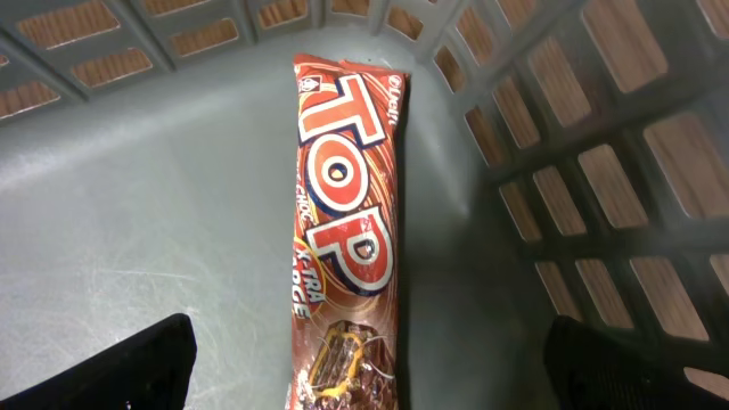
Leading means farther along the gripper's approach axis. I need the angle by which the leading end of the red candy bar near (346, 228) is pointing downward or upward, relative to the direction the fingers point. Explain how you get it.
Ends: upper (352, 57); lower (341, 409)
Axis, lower to upper (right, down, forward): (0.02, -0.99, 0.14)
Fingers: (0.01, -0.44, 0.90)
Result: 56 degrees upward

